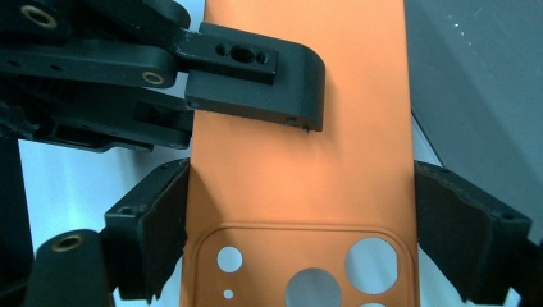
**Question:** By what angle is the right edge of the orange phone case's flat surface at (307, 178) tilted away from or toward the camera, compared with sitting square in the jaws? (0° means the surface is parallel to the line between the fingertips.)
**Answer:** 1° toward

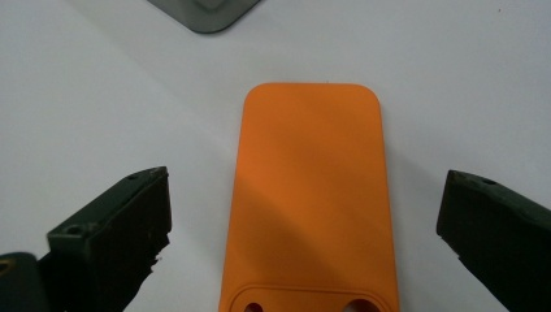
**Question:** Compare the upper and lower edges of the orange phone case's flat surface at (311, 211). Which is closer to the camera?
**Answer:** lower

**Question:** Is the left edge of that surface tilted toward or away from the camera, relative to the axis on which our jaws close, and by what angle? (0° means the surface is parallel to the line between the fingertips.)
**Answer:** 5° away

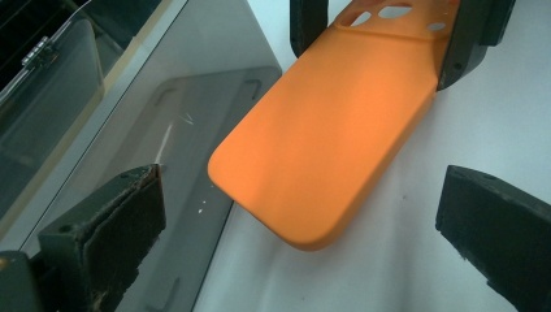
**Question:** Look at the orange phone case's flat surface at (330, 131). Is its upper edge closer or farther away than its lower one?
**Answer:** farther away

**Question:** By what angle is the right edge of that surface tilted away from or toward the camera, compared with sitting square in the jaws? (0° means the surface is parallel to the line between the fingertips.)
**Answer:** 24° toward

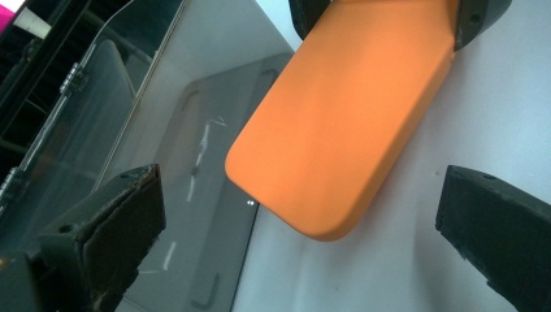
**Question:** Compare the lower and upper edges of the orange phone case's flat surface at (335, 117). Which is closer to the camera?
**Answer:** lower

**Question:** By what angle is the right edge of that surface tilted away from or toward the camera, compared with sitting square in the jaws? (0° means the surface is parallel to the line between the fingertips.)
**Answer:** 35° toward

